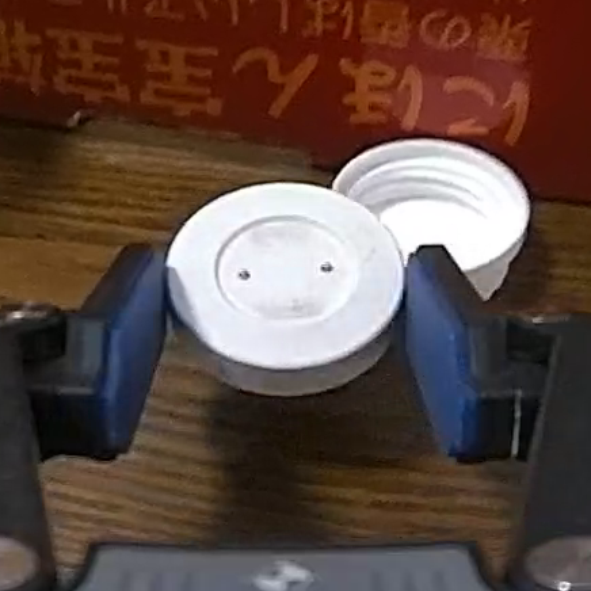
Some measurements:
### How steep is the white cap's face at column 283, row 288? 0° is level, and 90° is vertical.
8°

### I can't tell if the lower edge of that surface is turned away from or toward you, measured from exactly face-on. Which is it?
Toward

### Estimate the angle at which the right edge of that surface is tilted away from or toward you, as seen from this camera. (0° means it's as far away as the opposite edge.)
Away by 2°

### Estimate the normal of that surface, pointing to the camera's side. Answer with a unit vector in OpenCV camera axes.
(0.03, -0.58, -0.82)

